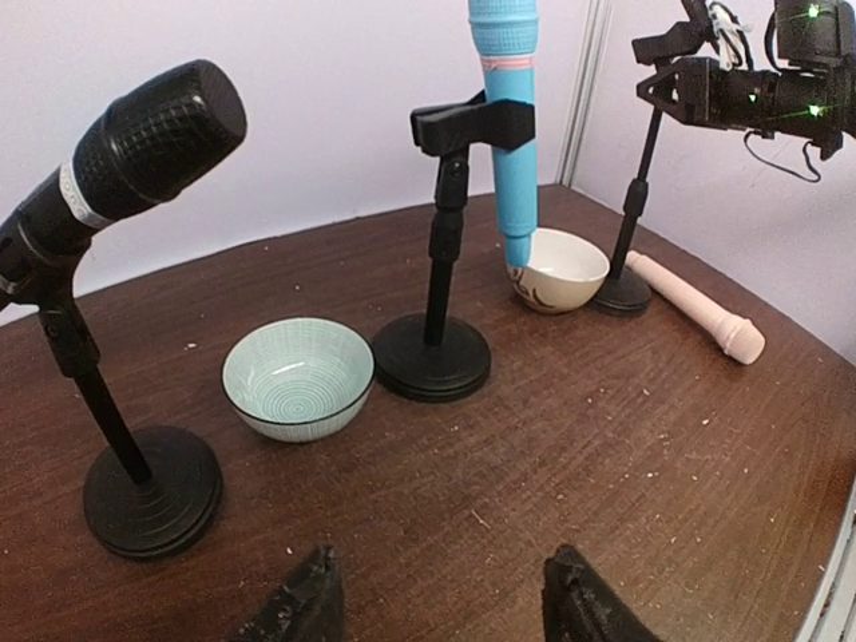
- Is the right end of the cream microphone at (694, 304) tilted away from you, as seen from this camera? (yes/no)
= No.
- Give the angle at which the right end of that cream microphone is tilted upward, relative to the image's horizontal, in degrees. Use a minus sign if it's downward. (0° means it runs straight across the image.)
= -37
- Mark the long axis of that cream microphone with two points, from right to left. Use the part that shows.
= (759, 355) and (627, 255)
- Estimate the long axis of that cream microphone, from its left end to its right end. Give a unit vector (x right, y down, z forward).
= (0.36, 0.53, -0.77)
